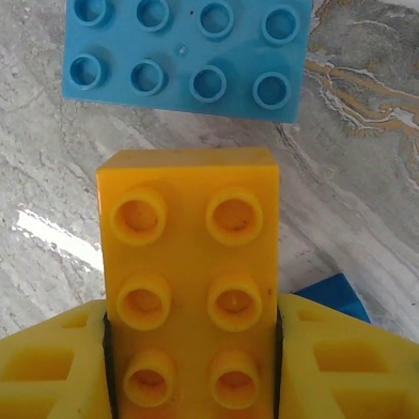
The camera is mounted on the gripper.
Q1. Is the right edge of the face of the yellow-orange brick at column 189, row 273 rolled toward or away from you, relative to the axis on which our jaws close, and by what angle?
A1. Toward by 2 degrees

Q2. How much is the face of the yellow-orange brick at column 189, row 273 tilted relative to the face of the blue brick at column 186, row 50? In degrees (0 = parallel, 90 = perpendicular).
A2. 4 degrees

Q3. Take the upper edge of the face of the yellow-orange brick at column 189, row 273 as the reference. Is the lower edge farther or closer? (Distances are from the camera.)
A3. Farther

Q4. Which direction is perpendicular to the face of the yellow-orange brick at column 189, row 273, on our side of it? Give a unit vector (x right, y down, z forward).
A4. [0.02, 0.24, -0.97]

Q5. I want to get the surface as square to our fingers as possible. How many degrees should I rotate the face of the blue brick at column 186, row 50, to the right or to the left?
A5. Turn it right by 5 degrees

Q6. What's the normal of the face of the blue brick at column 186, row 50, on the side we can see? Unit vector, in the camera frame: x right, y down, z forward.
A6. [-0.04, 0.26, -0.96]

